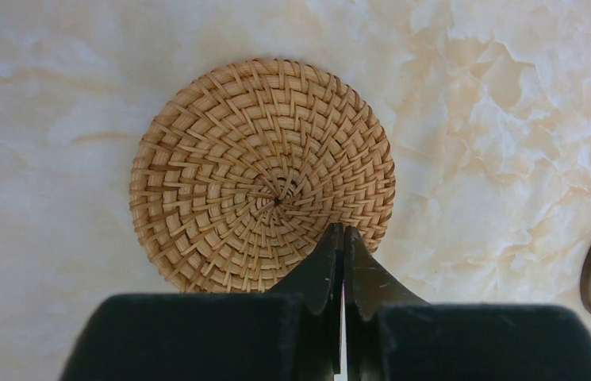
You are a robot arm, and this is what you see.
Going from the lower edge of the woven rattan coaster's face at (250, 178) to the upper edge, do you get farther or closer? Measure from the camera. Closer.
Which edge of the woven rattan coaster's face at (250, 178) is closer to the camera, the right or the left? Left.
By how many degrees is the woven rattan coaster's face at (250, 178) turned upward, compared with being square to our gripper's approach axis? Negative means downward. 36
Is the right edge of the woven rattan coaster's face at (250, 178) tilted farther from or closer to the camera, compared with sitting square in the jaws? Farther.
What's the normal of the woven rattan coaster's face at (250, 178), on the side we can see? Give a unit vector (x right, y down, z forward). (0.30, 0.22, -0.93)
